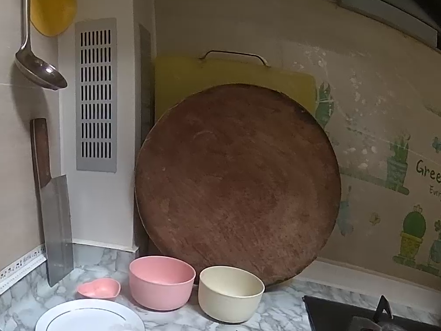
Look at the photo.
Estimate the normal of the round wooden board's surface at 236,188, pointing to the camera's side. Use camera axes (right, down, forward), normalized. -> x=0.09, y=0.15, z=-0.99
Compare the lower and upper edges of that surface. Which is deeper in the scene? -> lower
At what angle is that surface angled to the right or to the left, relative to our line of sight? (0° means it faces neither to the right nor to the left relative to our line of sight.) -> right by 7 degrees
